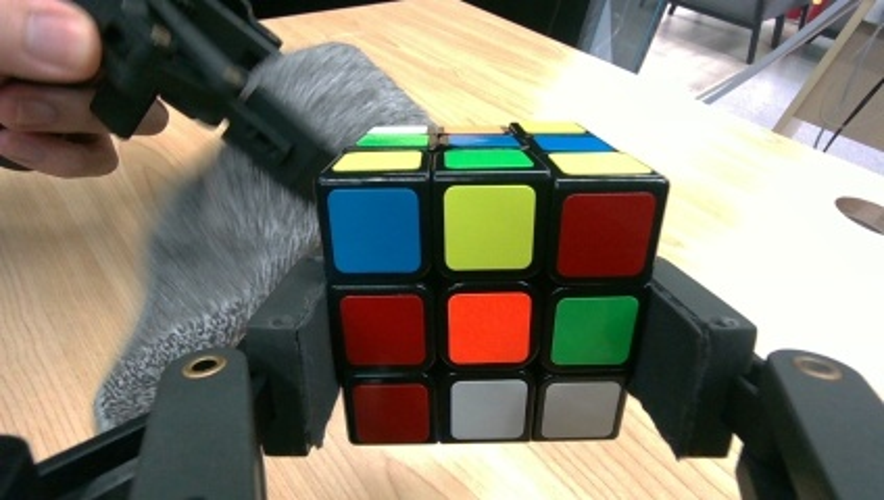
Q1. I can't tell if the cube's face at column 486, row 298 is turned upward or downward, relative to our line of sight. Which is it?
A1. Down

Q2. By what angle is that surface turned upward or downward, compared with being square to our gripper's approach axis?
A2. 4 degrees down

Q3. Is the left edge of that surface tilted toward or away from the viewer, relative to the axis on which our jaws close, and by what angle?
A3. 0 degrees

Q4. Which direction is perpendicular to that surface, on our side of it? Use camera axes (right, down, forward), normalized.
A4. x=0.01, y=0.37, z=-0.93

